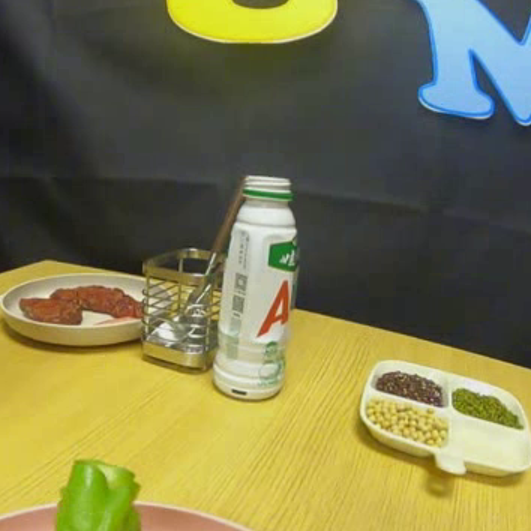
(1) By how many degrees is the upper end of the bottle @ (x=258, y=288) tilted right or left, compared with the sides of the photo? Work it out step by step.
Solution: Ends: upper (x=266, y=176); lower (x=243, y=400)
Result: 6 deg right
